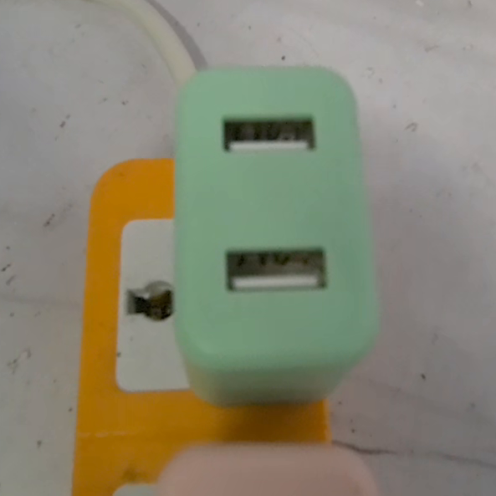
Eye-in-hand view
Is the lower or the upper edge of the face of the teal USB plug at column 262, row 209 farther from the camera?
upper
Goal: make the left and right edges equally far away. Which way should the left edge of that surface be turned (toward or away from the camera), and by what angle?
turn it 2° away from the camera
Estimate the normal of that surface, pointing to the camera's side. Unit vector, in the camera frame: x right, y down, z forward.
x=0.00, y=-0.31, z=-0.95
